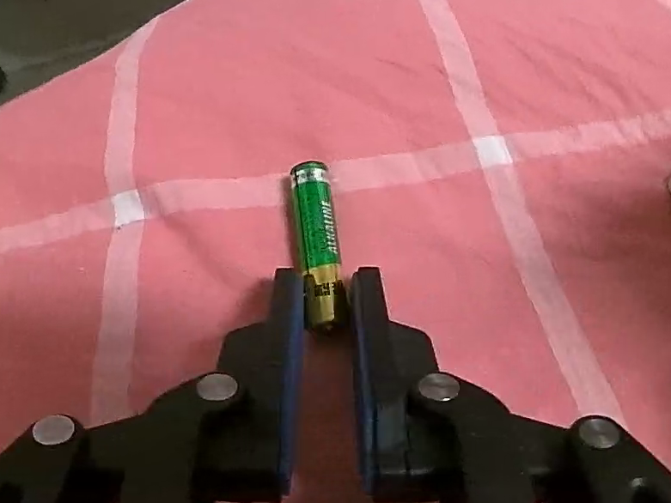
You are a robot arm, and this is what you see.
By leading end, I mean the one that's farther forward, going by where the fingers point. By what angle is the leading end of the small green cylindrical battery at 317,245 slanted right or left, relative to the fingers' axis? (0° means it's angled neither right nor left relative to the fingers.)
8° left.
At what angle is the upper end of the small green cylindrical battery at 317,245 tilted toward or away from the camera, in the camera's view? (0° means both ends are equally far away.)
28° away.
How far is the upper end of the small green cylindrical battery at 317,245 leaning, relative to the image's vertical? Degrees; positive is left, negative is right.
8
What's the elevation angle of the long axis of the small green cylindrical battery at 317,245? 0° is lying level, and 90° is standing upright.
4°.
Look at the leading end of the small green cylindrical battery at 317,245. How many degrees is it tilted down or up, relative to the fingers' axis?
37° up.
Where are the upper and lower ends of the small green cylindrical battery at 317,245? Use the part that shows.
306,161 and 329,329
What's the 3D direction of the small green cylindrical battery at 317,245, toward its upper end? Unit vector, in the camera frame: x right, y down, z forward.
(-0.13, -0.89, 0.44)
